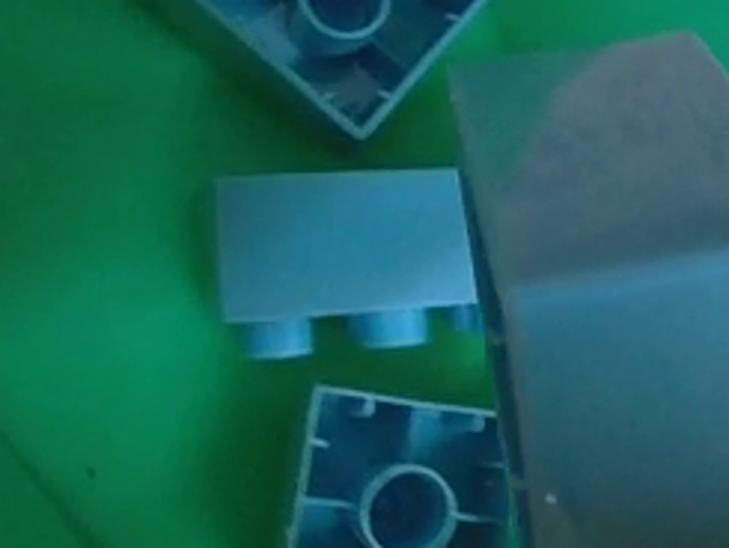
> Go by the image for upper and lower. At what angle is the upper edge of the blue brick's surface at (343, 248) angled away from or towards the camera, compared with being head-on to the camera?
Away by 4°.
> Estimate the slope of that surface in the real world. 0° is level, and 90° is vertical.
2°.
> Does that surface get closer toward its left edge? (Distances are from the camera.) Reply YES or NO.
YES
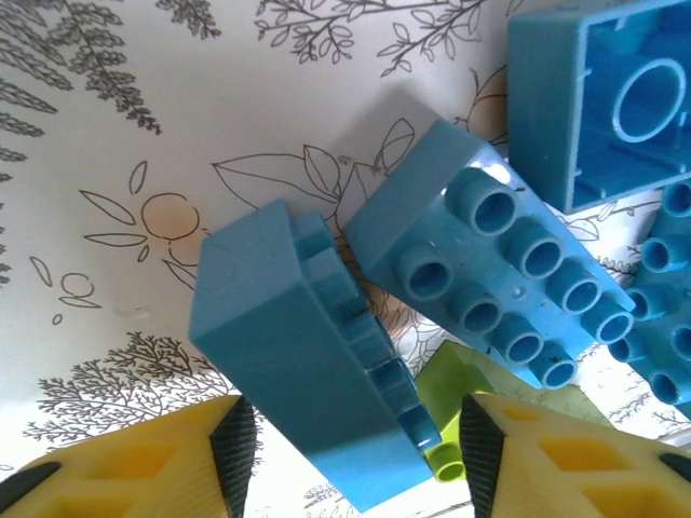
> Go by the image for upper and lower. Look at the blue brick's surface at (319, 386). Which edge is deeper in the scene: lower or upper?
Lower.
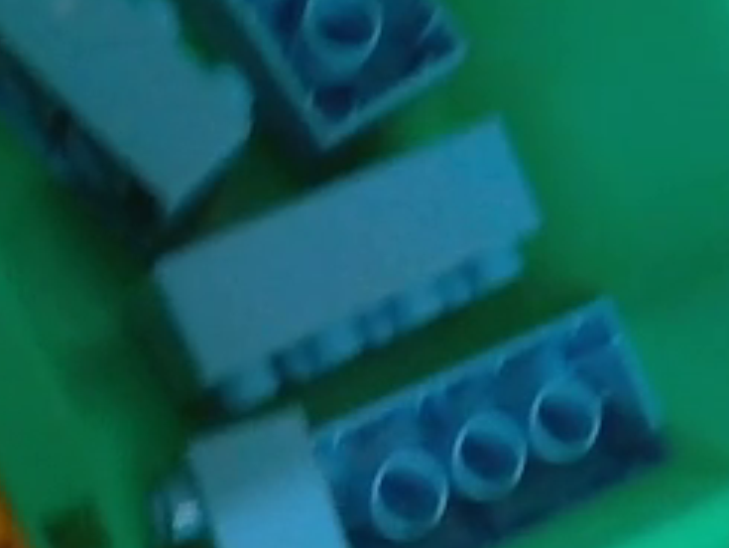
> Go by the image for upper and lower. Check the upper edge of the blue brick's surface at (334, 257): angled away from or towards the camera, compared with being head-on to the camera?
Away.
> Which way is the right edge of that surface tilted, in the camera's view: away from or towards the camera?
Away.
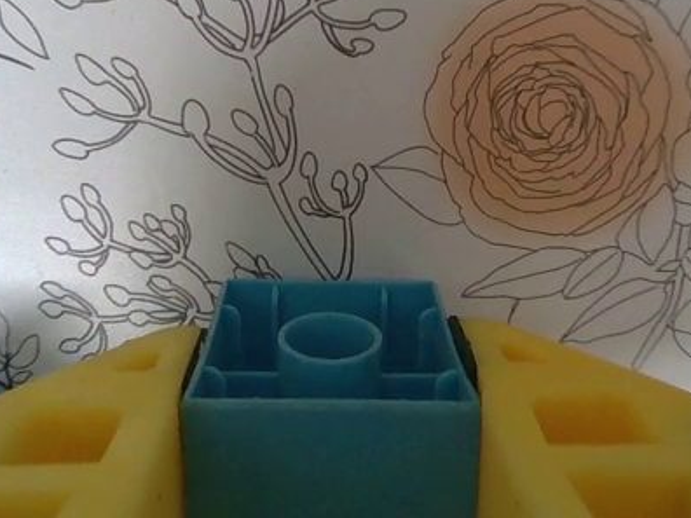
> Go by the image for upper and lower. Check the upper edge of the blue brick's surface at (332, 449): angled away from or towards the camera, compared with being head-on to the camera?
Towards.
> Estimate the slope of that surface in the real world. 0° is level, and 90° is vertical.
2°.
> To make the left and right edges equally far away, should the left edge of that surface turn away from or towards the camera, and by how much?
Turn it towards the camera by 2°.
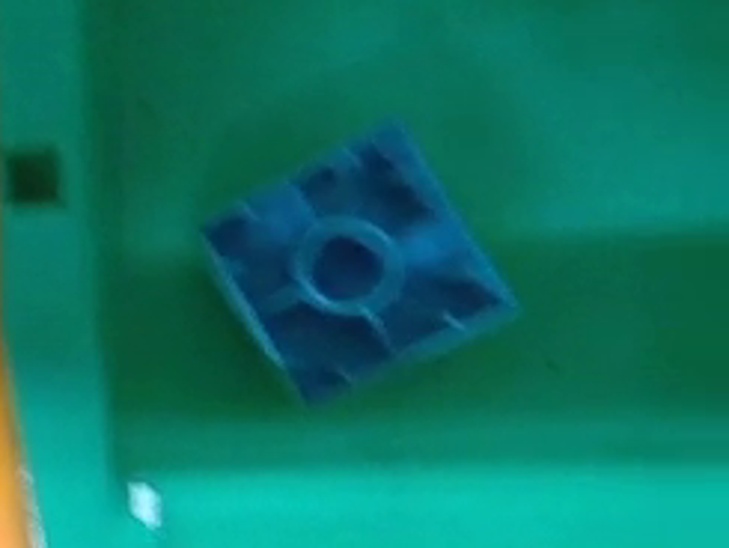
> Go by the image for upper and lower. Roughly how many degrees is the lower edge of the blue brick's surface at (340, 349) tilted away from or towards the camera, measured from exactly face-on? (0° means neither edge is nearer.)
Away by 5°.
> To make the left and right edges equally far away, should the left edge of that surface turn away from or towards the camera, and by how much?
Turn it away from the camera by 6°.
